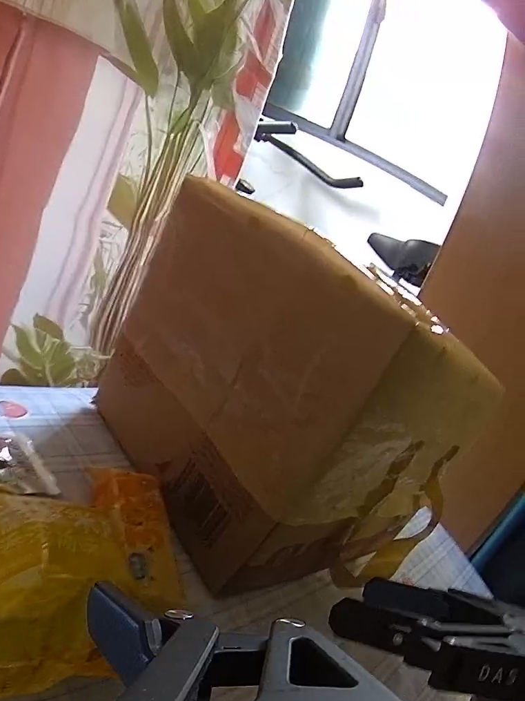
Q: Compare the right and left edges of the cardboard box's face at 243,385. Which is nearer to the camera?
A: Right
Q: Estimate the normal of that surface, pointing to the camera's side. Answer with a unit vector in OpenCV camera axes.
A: [-0.60, -0.11, -0.79]
